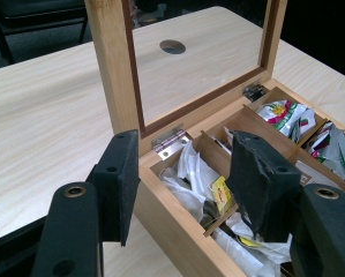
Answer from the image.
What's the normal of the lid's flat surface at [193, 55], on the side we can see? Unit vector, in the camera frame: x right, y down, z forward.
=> (0.67, 0.38, -0.63)
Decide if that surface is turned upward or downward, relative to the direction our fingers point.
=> Down
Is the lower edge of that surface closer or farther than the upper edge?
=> Farther
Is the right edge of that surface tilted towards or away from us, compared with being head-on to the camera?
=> Away
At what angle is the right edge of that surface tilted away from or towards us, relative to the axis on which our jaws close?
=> Away by 41 degrees
